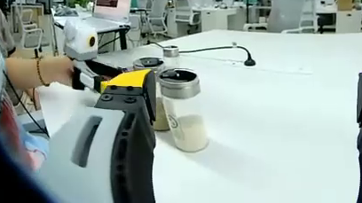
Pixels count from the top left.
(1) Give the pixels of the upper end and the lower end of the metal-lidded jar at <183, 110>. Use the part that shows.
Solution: <176, 68> and <194, 151>
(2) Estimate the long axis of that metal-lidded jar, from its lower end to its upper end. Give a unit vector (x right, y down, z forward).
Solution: (-0.12, -0.87, -0.47)
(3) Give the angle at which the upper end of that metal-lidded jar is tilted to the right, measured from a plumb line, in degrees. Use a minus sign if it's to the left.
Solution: -1
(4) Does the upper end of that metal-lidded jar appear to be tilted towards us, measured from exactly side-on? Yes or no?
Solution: yes
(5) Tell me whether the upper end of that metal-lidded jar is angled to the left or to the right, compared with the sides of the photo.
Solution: left
